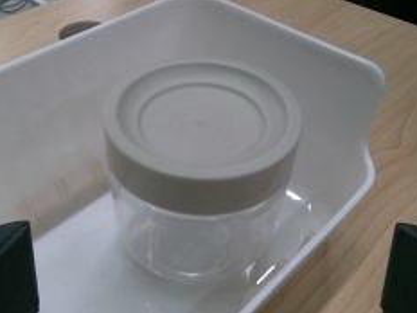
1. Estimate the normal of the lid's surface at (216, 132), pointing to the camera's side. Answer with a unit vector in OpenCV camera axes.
x=0.05, y=-0.75, z=-0.65
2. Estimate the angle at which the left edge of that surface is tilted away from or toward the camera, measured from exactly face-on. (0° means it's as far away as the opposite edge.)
6° toward the camera.
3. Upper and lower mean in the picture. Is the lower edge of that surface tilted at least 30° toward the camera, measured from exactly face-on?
Yes.
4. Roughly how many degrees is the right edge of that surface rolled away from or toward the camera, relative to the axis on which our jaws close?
1° toward the camera.
